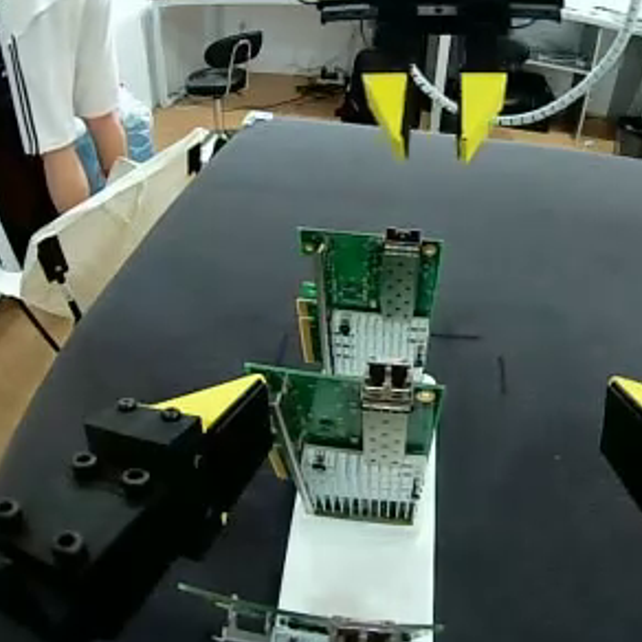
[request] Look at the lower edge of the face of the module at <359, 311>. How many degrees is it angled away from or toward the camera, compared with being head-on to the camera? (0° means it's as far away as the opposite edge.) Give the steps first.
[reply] Normal (right, down, forward): (-0.25, 0.66, -0.71)
Result: away by 41 degrees
